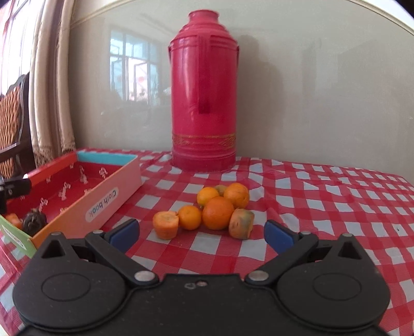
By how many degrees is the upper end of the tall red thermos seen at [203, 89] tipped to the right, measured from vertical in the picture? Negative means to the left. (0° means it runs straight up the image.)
-1
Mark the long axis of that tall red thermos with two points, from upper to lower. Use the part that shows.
[201, 9] and [205, 172]
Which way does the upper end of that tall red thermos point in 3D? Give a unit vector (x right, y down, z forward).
(-0.01, -0.90, -0.43)
